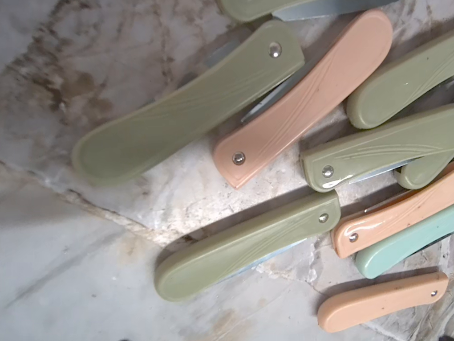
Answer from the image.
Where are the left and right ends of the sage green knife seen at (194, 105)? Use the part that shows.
(83, 179) and (296, 38)
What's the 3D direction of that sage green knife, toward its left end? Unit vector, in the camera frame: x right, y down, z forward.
x=-0.83, y=0.55, z=0.04
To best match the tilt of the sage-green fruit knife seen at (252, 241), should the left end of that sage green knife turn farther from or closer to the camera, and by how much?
turn it 1 degree closer to the camera
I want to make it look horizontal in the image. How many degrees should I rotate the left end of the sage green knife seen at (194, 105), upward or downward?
turn it 34 degrees up
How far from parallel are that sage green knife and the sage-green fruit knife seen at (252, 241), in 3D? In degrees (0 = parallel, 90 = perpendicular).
13 degrees
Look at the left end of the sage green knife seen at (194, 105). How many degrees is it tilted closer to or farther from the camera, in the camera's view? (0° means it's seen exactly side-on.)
1 degree farther
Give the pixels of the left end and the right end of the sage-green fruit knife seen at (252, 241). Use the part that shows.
(155, 287) and (339, 200)
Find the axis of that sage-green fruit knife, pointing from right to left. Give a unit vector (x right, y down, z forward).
x=-0.93, y=0.37, z=-0.03
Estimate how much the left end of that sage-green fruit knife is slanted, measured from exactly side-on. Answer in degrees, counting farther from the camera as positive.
-2
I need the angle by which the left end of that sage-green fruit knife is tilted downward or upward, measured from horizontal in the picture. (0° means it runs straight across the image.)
25 degrees down
